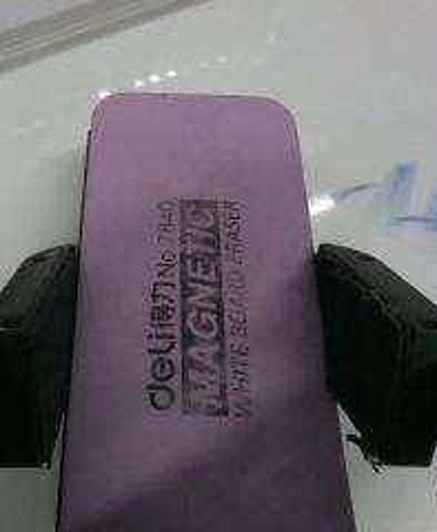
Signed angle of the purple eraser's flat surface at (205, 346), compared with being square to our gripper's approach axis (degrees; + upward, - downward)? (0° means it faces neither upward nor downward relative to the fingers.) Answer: 41
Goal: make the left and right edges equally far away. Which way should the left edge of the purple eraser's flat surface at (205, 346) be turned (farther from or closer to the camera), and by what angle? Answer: turn it farther from the camera by 8°
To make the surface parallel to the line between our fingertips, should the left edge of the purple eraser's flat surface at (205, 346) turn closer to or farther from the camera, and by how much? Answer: turn it farther from the camera by 2°
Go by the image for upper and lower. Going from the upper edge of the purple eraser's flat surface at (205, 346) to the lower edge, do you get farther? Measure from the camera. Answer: no
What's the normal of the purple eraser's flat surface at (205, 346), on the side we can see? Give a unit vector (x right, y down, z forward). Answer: x=0.16, y=-0.41, z=-0.90
